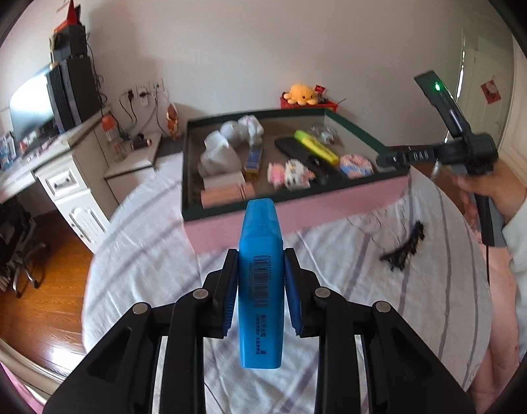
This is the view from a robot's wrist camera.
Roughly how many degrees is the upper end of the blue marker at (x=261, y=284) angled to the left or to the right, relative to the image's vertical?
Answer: 0°.
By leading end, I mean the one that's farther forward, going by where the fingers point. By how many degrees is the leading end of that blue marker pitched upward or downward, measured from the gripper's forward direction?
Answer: 55° up.
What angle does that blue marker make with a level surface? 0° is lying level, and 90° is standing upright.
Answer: 27°.
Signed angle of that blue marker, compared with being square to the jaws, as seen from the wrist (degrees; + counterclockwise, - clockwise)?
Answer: 0
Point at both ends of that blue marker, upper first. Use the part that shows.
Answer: (x=261, y=198) and (x=260, y=368)
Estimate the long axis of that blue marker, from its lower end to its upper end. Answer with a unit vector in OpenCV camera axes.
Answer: [0.00, -0.95, 0.31]
